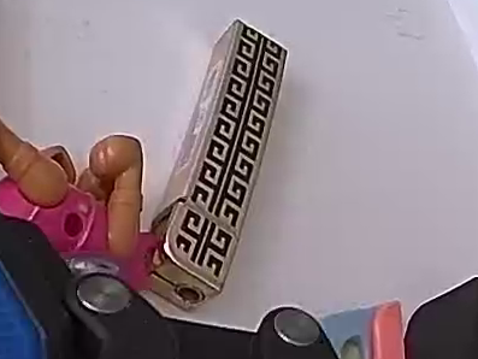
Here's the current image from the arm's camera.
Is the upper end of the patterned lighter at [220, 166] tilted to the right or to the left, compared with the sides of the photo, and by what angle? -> 16° to the right
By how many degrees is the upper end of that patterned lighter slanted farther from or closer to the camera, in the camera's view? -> 38° farther from the camera
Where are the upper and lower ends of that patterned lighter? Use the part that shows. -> [255, 24] and [172, 303]
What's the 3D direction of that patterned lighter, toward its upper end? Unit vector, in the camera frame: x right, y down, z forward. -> [0.20, -0.78, 0.59]
